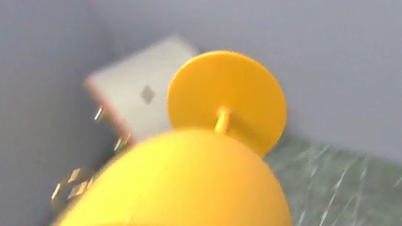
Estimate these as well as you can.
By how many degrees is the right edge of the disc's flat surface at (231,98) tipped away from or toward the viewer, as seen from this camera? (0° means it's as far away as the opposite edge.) 6 degrees toward.
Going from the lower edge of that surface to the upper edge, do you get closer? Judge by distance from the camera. Yes.
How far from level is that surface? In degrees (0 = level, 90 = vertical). 62 degrees.
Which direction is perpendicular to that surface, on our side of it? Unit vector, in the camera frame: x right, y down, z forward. [-0.16, 0.28, -0.95]
